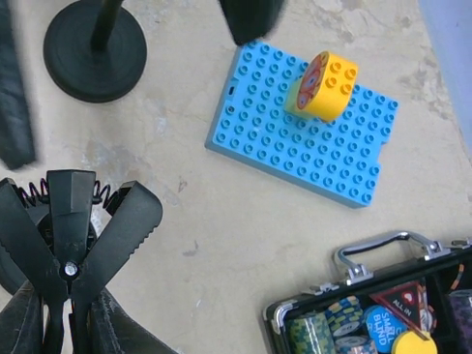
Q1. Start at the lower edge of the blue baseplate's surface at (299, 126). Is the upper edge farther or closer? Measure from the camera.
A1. Farther

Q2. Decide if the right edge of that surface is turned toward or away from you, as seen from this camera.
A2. Away from me

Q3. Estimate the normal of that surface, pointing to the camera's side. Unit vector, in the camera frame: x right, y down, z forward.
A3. [0.46, -0.20, -0.86]

